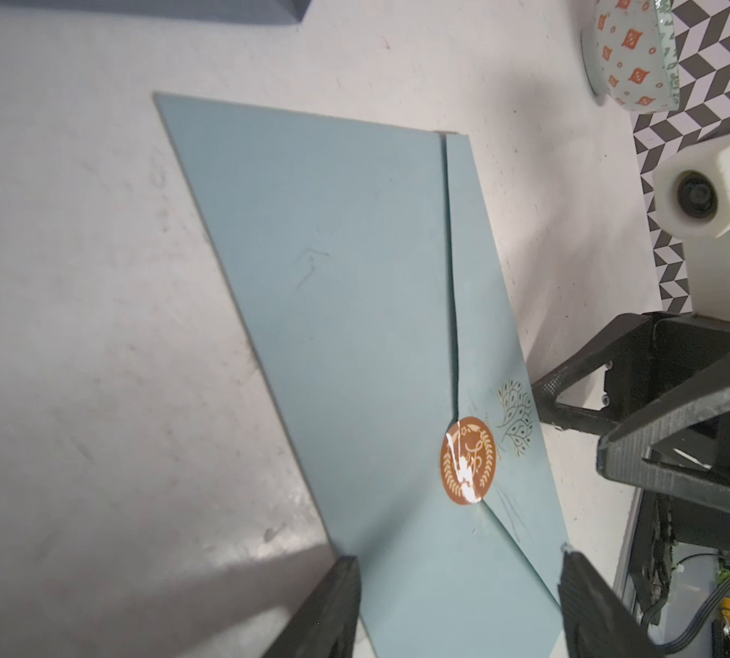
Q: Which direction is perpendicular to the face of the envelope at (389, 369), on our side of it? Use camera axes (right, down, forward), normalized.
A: (0.60, -0.10, -0.80)
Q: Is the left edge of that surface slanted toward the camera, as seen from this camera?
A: yes
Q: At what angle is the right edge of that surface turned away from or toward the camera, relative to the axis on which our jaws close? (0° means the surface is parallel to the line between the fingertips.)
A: 49 deg away
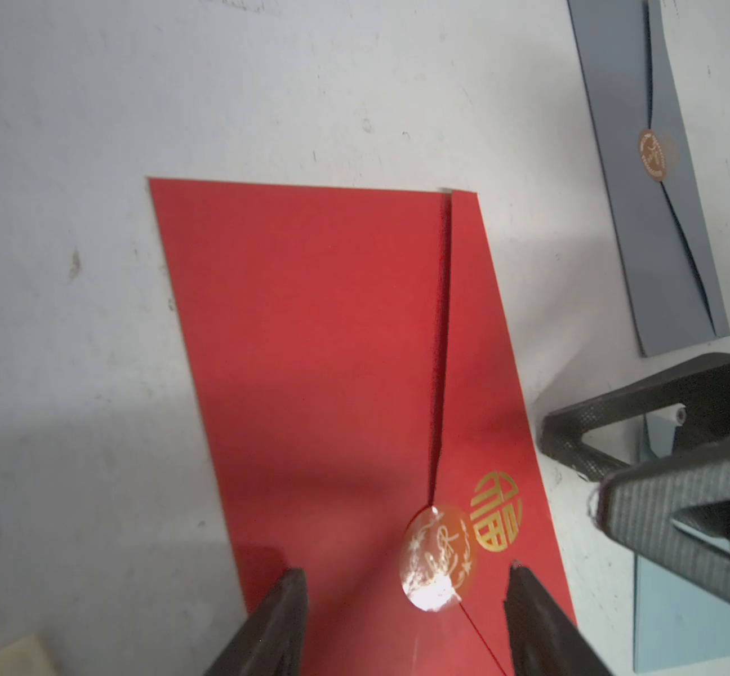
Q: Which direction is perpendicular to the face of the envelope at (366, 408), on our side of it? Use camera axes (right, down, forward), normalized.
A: (0.44, -0.19, -0.88)
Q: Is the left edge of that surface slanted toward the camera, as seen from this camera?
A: yes
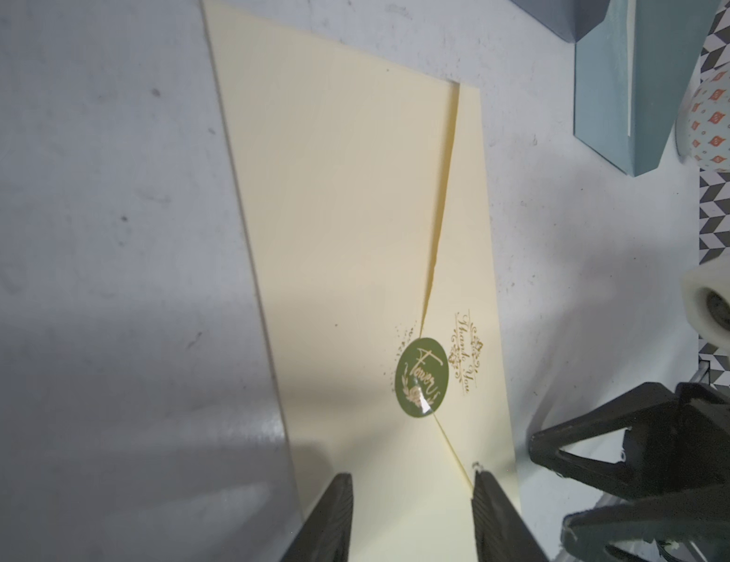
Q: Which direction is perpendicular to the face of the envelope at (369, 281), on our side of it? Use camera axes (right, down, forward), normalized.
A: (0.54, -0.03, -0.84)
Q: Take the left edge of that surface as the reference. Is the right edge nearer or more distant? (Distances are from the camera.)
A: more distant
